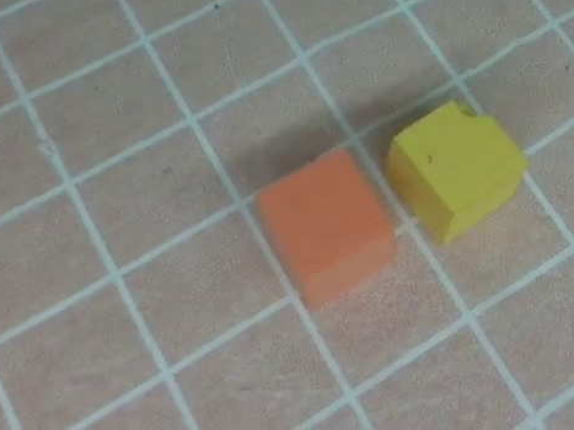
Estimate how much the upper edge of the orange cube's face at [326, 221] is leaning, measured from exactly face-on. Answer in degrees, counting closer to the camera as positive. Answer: -11
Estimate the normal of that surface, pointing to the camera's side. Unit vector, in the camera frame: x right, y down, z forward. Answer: [-0.08, -0.21, -0.98]
